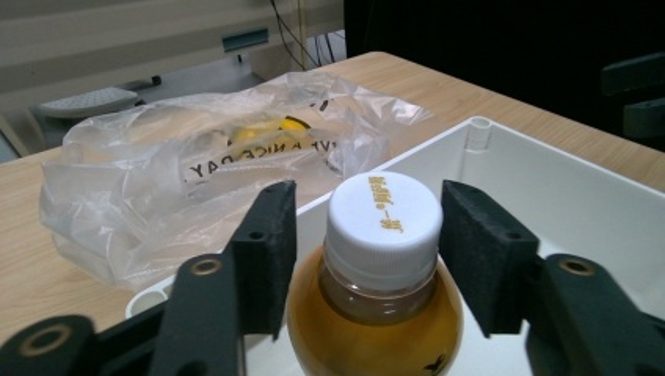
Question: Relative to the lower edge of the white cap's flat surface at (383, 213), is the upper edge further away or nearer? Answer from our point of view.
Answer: further away

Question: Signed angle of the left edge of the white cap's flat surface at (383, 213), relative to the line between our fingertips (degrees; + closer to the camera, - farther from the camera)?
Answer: 1

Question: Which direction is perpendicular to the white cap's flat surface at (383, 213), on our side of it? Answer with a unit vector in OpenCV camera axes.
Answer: [0.02, -0.76, -0.65]

